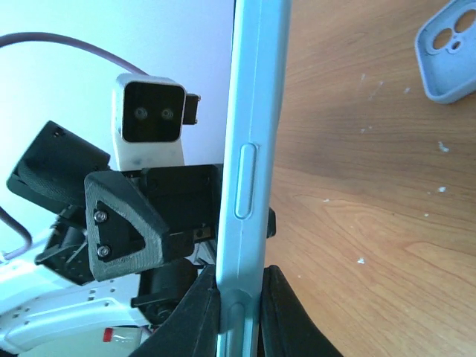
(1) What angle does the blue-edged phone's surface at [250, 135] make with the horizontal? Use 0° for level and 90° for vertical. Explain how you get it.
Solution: Normal (right, down, forward): x=0.02, y=0.13, z=-0.99
Up: x=-0.91, y=-0.23, z=-0.34
Result: 73 degrees.
